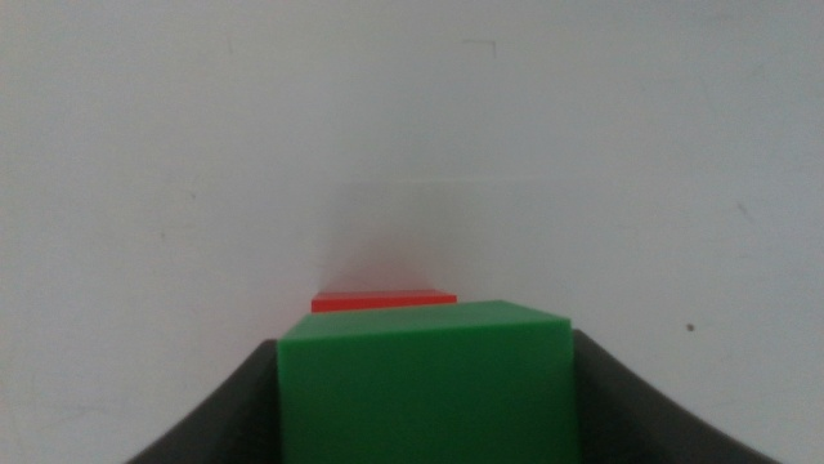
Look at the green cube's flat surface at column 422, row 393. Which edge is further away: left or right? Right
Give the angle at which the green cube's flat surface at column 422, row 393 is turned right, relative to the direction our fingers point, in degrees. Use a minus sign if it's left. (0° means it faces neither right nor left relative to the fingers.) 9
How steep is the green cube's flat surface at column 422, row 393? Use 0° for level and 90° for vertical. 0°
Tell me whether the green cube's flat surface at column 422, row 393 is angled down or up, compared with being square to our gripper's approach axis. Up
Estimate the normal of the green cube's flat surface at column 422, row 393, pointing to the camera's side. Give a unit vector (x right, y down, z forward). [0.12, -0.10, -0.99]
